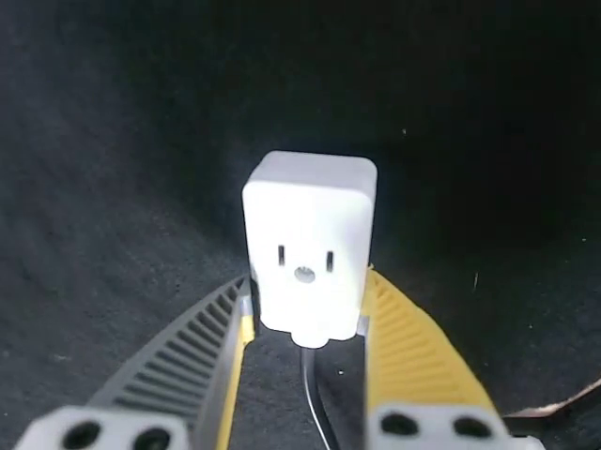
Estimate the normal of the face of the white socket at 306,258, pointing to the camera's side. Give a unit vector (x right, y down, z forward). (-0.13, 0.60, -0.79)
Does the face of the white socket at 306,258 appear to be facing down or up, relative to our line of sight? down
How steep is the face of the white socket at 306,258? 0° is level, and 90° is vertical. 11°
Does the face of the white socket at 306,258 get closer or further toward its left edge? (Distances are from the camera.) further
